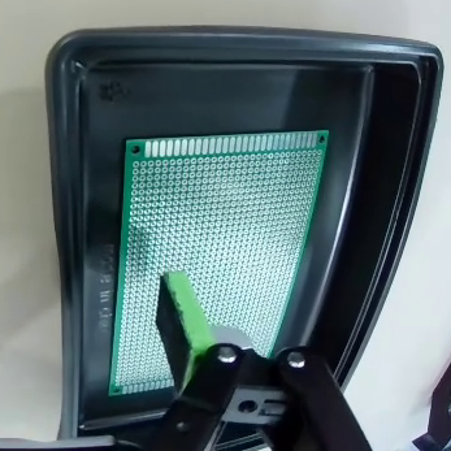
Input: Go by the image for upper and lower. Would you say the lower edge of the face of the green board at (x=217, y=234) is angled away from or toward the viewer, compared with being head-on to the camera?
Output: away
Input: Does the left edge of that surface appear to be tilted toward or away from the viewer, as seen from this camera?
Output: toward
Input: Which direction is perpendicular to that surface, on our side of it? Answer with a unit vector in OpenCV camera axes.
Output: x=0.43, y=0.50, z=-0.76
